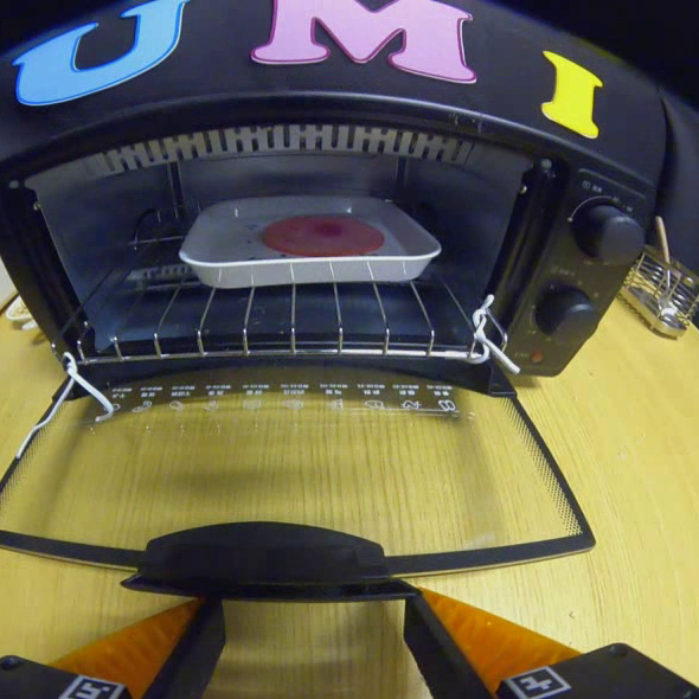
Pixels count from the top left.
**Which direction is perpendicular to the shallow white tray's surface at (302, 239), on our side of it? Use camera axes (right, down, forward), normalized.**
[0.08, -0.73, -0.68]

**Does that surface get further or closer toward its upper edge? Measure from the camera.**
further

